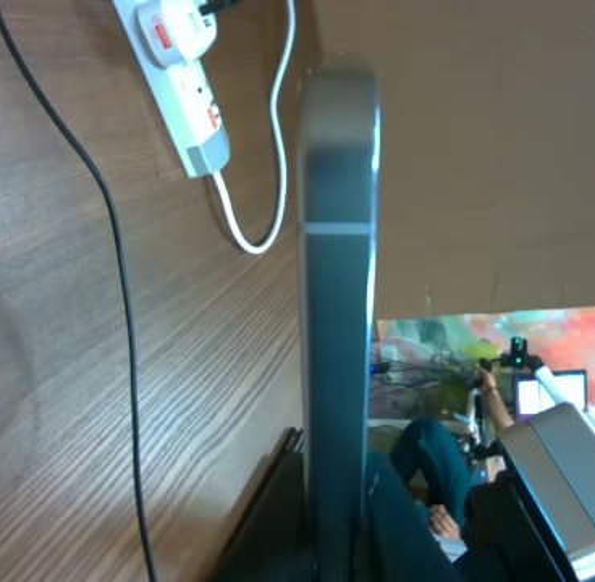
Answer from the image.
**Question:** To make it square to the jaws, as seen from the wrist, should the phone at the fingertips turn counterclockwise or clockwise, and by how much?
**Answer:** Turn it 1° clockwise

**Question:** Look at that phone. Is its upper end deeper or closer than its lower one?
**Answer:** Closer

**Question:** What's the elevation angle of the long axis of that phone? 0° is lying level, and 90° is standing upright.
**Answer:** 9°

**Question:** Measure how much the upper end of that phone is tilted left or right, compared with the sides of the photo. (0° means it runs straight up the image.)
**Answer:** 0°

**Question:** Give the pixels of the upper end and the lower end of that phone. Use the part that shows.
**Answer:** <337, 70> and <339, 581>

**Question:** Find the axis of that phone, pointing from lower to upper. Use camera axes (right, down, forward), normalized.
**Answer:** (-0.03, -0.93, -0.36)

